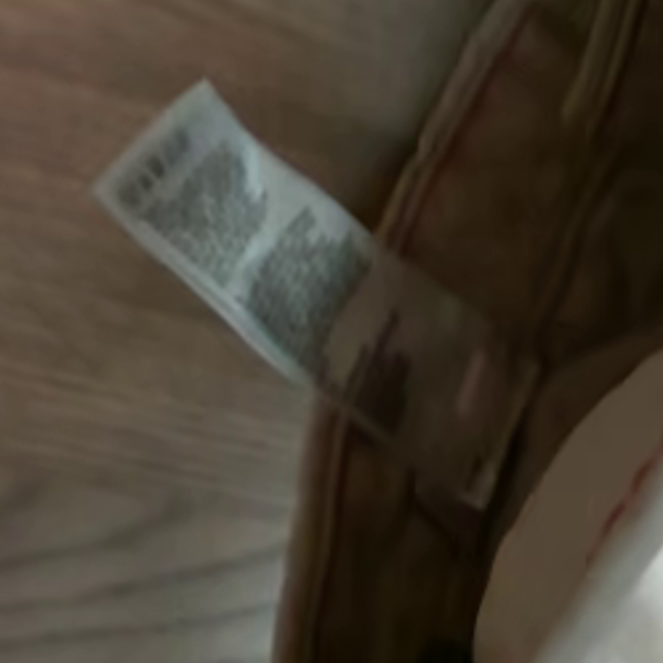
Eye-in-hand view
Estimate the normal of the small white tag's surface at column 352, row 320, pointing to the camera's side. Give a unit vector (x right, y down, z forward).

(-0.10, 0.04, -0.99)

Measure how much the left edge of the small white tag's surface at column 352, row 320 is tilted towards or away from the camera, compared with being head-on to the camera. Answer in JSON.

{"direction": "away", "degrees": 4}

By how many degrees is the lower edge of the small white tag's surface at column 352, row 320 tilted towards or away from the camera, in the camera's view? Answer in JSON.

{"direction": "away", "degrees": 1}

